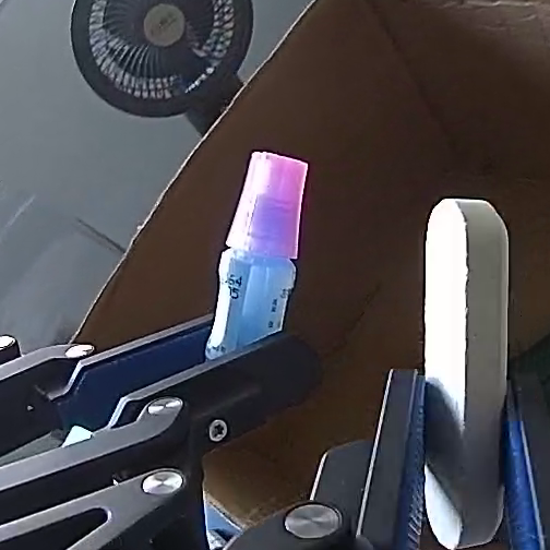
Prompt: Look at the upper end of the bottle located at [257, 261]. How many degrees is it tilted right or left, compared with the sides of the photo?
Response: 13 degrees right

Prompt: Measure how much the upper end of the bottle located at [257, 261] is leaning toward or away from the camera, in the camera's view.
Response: 2 degrees away from the camera

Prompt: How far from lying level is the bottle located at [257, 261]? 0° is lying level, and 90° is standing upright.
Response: 17 degrees

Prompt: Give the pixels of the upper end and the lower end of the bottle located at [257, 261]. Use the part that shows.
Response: [283, 155] and [235, 368]

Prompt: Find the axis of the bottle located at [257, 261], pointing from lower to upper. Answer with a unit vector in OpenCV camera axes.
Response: (0.22, -0.97, 0.01)

